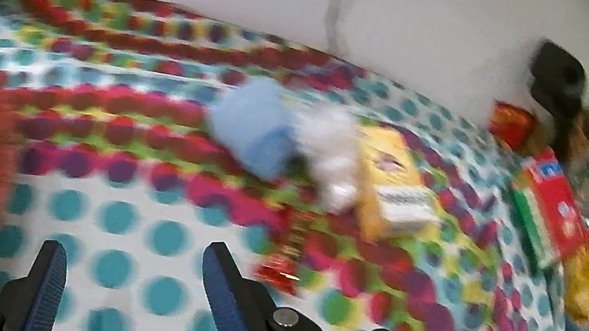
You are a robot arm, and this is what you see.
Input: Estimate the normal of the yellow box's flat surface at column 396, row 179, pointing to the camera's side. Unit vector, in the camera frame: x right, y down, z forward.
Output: x=0.33, y=-0.61, z=-0.72
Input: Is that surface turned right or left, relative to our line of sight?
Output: right
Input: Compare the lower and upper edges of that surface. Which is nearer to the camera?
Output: lower
